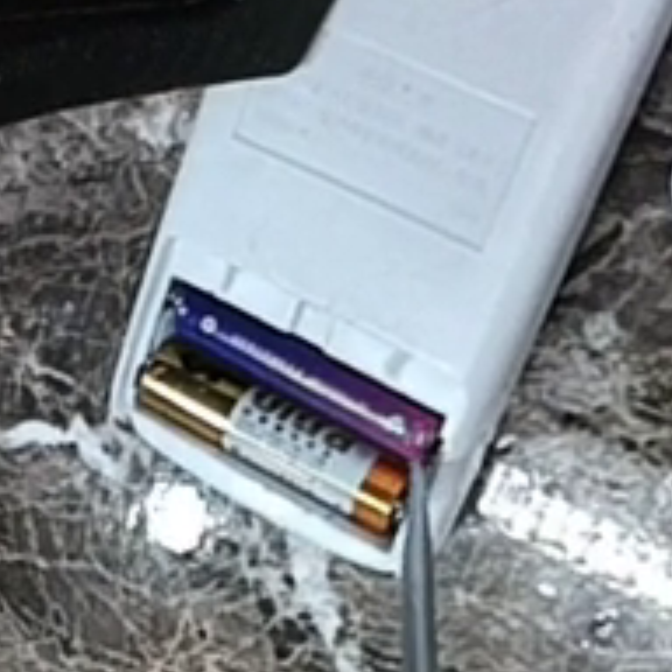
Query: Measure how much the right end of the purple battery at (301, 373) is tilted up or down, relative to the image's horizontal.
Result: 28 degrees down
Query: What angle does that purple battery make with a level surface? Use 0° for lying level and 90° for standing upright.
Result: 0 degrees
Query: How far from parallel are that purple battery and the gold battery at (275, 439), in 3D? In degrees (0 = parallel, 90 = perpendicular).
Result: 2 degrees
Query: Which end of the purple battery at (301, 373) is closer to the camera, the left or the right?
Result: the right end
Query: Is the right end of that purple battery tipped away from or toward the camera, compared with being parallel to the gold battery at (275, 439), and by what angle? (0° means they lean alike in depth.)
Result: 0 degrees
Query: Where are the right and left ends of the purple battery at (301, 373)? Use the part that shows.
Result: (437, 445) and (164, 301)
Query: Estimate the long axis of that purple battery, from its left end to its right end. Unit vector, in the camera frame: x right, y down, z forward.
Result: (0.85, 0.44, -0.28)
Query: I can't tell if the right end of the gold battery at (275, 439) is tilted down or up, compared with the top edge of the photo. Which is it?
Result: down
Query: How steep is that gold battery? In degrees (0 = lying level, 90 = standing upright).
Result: 0 degrees
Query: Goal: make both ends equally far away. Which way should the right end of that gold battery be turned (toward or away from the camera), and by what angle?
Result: turn it 17 degrees away from the camera
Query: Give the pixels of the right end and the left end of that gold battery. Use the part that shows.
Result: (407, 507) and (143, 371)
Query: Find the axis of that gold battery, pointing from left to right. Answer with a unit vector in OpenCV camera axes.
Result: (0.86, 0.42, -0.29)
